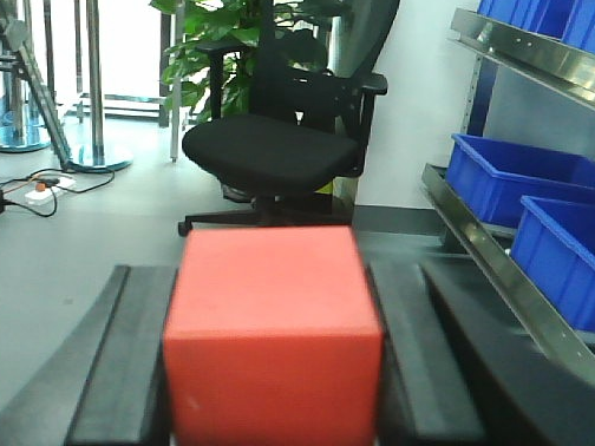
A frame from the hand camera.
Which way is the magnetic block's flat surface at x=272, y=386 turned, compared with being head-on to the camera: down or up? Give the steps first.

Normal (right, down, forward): x=0.09, y=0.36, z=-0.93
Result: Down.

